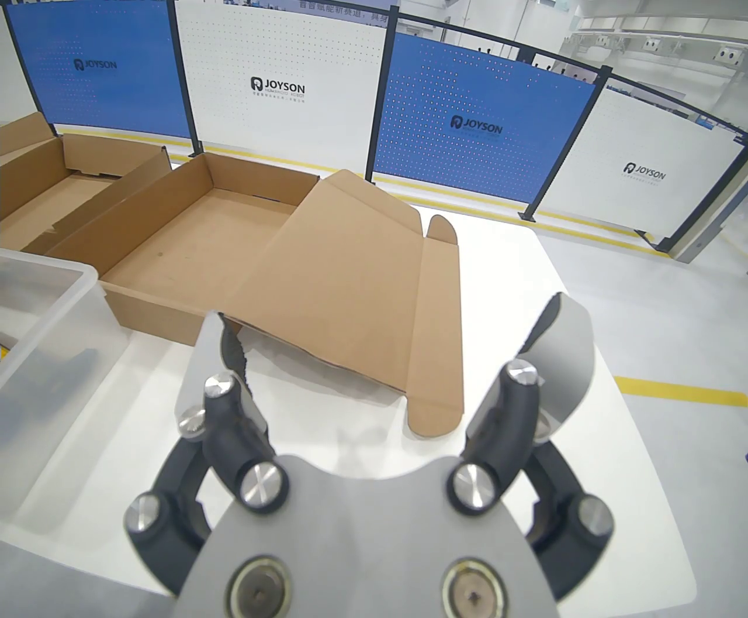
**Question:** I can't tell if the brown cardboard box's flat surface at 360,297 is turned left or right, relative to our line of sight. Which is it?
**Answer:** right

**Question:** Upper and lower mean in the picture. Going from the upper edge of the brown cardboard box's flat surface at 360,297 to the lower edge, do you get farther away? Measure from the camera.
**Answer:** no

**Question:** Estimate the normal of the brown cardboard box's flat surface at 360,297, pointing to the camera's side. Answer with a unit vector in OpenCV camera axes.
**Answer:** x=0.43, y=-0.56, z=-0.71

